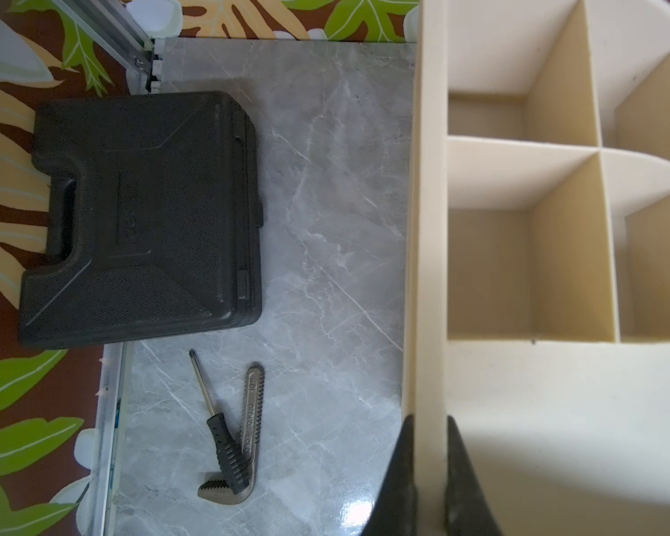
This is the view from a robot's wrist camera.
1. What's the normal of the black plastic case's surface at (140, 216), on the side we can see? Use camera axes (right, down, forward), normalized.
(-0.21, -0.17, -0.96)
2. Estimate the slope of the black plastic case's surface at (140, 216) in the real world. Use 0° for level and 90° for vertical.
0°
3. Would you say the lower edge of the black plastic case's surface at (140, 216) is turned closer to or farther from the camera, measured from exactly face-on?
closer
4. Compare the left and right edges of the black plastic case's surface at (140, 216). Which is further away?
left
